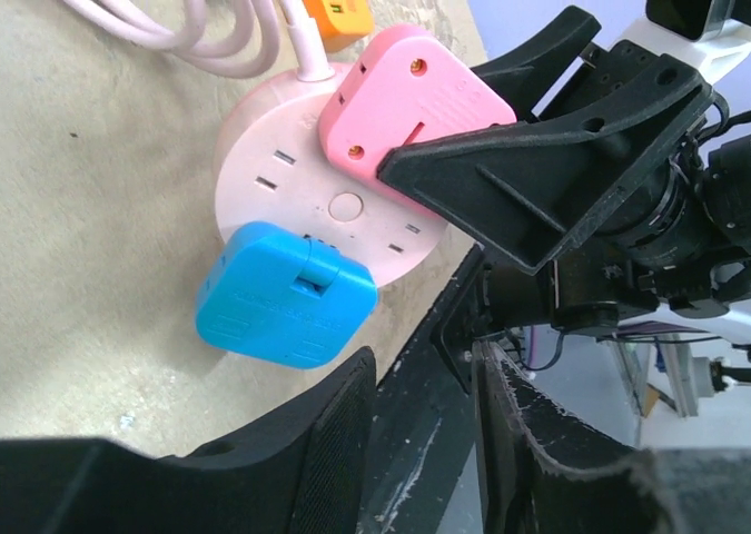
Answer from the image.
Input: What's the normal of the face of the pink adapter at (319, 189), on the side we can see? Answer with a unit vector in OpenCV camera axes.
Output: x=0.25, y=0.61, z=-0.75
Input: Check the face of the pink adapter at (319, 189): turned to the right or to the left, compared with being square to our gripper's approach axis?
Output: Right.
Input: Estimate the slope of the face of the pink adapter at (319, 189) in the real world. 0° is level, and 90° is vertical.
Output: 54°.
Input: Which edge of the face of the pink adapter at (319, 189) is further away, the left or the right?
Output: Right.
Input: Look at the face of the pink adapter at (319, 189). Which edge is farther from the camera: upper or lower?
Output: Lower.
